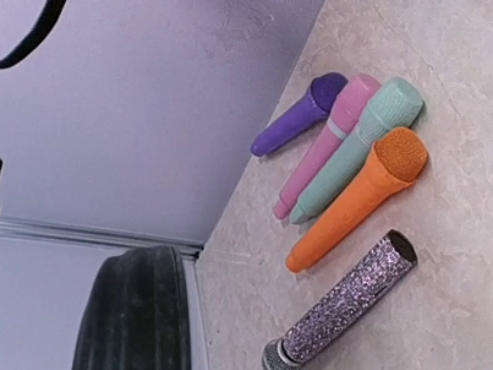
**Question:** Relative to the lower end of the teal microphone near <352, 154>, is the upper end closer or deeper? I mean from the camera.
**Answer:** Closer

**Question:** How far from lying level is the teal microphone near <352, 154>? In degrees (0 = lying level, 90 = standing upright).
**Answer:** 6 degrees

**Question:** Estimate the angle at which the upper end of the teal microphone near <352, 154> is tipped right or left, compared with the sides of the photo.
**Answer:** 40 degrees right

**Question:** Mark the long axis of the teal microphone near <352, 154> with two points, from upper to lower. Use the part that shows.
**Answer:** <409, 83> and <292, 223>

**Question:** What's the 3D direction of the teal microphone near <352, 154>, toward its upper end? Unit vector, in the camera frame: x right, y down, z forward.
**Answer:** x=0.35, y=-0.56, z=-0.75

